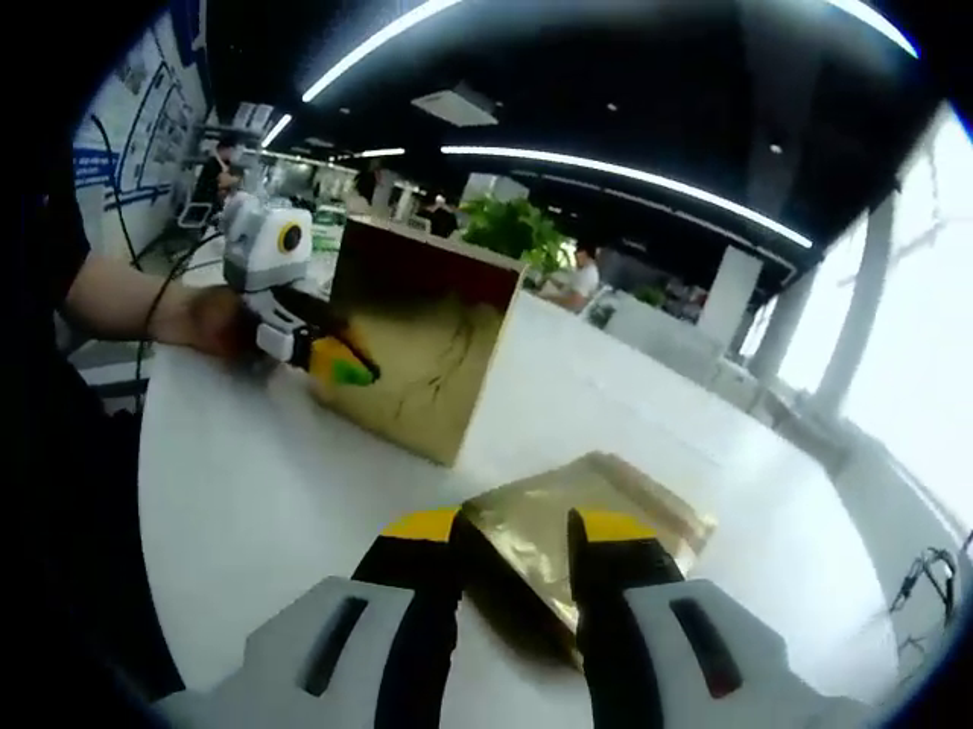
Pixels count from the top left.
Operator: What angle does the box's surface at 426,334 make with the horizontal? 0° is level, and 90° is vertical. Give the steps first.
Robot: Normal (right, down, forward): (-0.21, 0.35, -0.91)
Up: (0.32, -0.87, -0.37)
Result: 88 degrees
